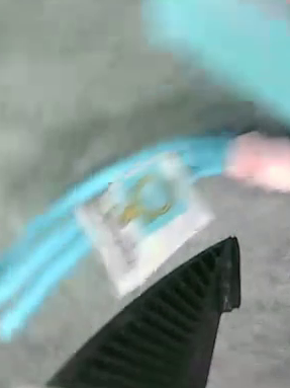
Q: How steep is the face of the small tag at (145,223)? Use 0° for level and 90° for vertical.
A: 0 degrees
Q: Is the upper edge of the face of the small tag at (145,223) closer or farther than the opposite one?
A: closer
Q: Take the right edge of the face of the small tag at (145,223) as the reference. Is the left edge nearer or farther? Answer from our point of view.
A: farther
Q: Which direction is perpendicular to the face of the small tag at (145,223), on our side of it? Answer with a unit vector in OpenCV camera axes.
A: [-0.21, 0.56, -0.80]
